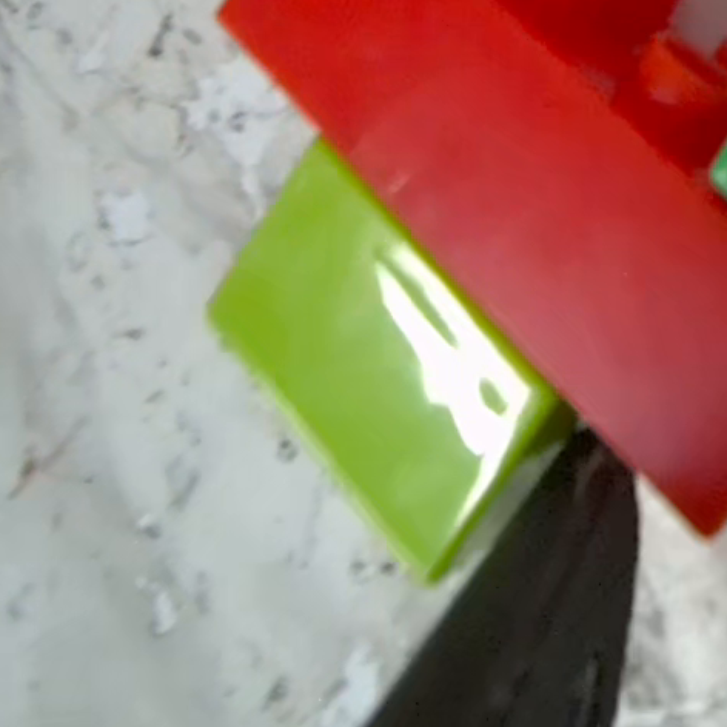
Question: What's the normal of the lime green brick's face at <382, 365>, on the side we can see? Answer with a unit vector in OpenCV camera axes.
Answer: x=-0.64, y=0.21, z=-0.74

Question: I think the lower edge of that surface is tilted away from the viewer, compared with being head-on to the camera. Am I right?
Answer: Yes

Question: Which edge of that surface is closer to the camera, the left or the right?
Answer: The right edge

